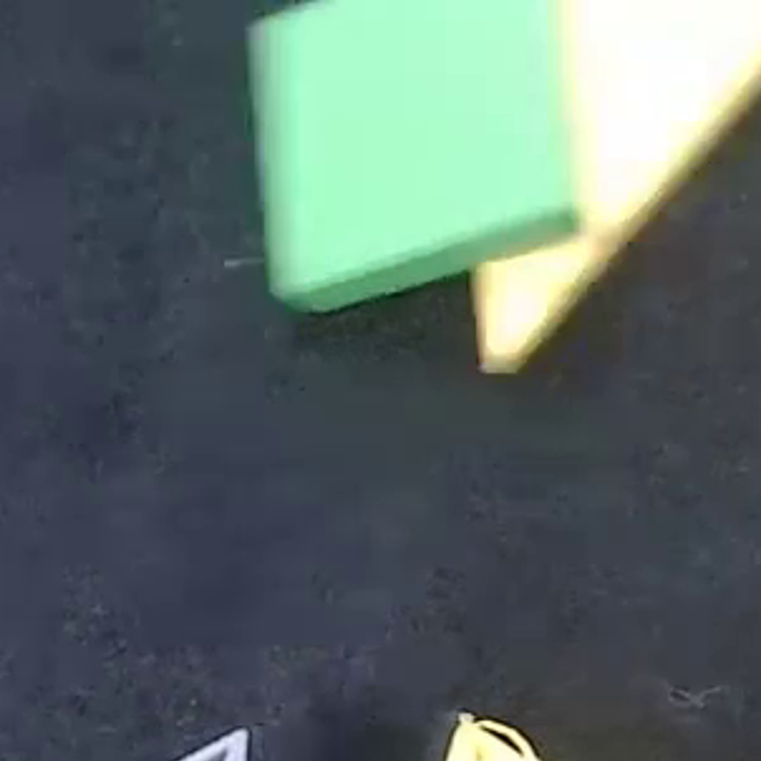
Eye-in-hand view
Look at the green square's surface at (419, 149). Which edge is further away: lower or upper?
Upper.

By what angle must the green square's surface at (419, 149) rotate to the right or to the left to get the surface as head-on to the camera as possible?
Turn it right by 6°.

